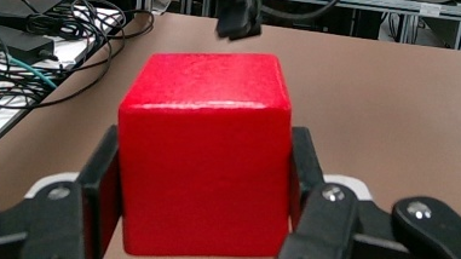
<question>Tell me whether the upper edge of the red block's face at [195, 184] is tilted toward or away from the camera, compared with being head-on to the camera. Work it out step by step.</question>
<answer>Normal (right, down, forward): x=-0.02, y=0.36, z=-0.93
Result: toward</answer>
